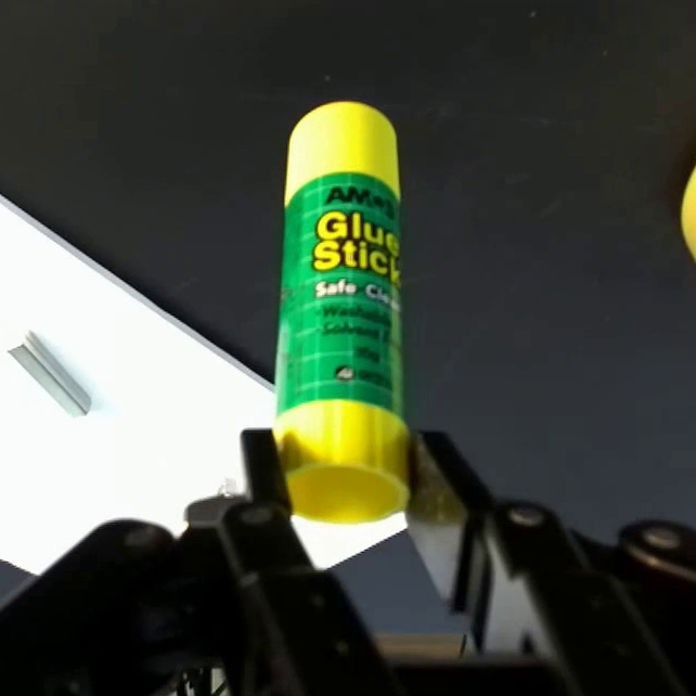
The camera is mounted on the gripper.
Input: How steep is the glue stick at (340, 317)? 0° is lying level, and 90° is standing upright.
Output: 74 degrees
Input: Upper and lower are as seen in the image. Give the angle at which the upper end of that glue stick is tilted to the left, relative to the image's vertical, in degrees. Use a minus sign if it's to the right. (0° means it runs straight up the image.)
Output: 2
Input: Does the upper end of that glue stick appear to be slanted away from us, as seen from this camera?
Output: yes
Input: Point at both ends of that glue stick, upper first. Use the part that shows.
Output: (333, 102) and (346, 523)
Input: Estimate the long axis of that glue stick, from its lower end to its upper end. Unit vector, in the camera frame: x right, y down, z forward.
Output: (-0.03, -0.85, 0.53)
